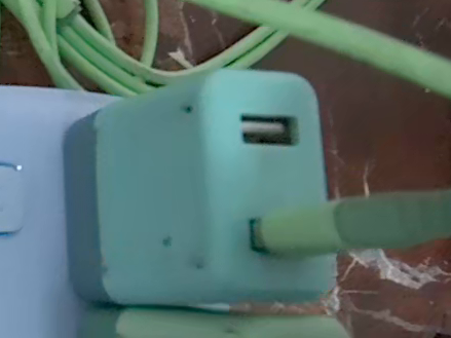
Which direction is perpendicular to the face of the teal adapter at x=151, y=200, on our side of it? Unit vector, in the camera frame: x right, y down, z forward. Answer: x=-0.67, y=0.02, z=-0.74
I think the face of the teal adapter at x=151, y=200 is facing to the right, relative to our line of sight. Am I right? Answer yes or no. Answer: No
